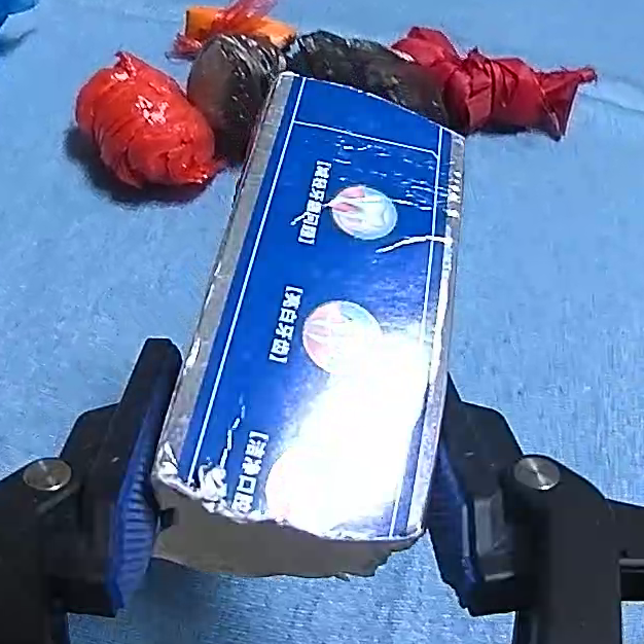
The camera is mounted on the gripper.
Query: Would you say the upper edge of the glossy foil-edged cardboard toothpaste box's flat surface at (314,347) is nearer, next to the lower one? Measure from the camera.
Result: no
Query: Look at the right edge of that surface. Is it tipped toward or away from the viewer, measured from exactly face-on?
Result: away
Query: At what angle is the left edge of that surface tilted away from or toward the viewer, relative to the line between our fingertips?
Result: toward by 6 degrees
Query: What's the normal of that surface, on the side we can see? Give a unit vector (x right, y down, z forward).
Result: x=0.17, y=-0.41, z=-0.90
